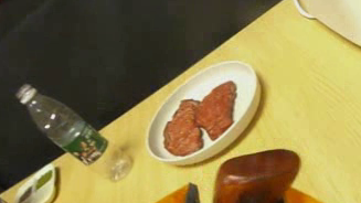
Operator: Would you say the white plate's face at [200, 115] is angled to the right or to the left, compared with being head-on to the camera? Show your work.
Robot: Normal (right, down, forward): [-0.63, -0.61, -0.48]
Result: to the left
